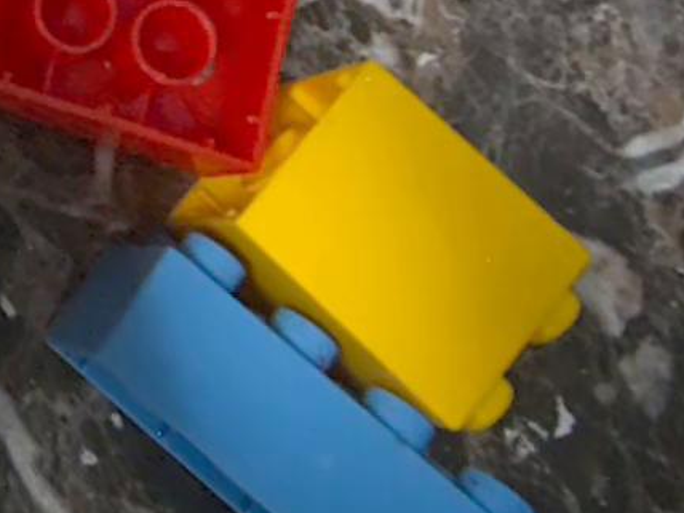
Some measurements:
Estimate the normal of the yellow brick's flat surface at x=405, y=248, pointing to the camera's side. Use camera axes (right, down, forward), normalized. [0.44, 0.00, -0.90]
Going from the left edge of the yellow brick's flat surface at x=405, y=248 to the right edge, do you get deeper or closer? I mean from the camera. deeper
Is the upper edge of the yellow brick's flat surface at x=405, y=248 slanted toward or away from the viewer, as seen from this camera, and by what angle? away by 1 deg
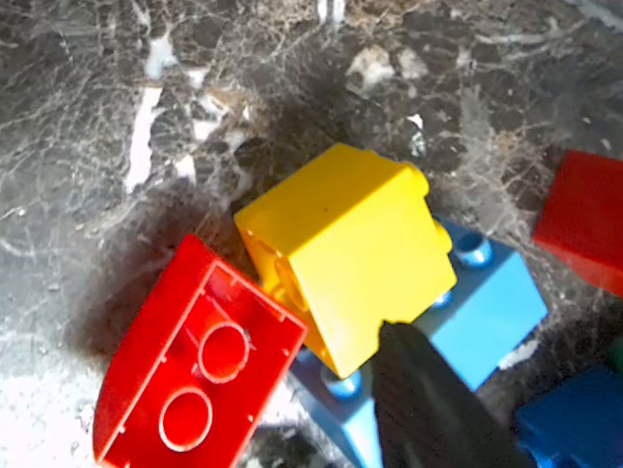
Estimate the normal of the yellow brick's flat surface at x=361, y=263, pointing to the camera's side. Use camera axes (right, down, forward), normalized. [0.50, 0.27, -0.83]
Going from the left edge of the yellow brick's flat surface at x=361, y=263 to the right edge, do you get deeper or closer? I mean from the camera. deeper
